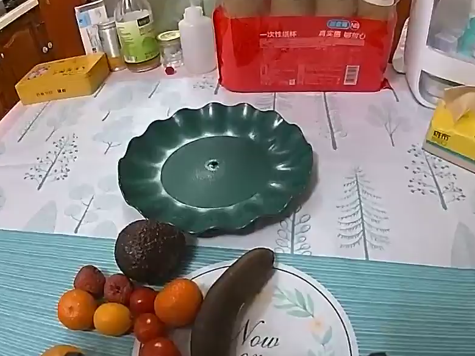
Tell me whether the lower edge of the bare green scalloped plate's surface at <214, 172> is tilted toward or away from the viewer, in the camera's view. Toward the viewer
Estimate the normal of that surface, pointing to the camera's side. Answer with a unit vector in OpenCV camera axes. [-0.07, -0.73, -0.68]
